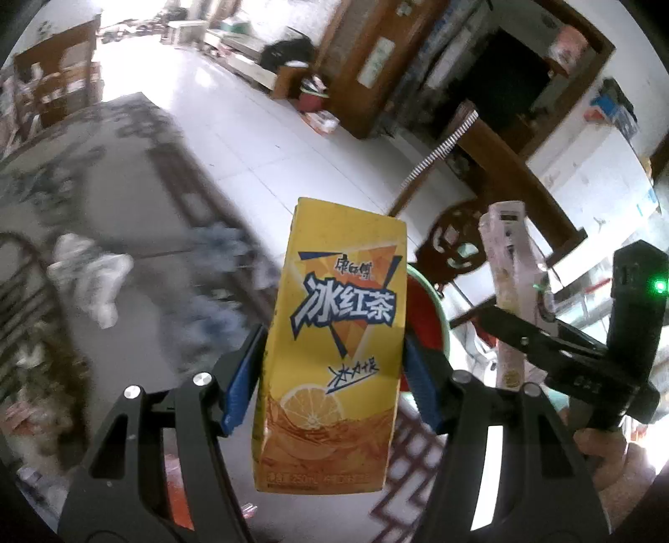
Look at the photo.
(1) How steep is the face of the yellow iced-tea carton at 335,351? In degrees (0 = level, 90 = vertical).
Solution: 17°.
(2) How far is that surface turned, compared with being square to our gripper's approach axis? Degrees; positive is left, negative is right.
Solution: -16
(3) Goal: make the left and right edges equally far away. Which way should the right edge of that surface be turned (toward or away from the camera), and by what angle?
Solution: Turn it toward the camera by 15°.
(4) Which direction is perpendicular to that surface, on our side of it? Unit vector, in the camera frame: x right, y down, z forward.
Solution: (0.26, -0.25, -0.93)
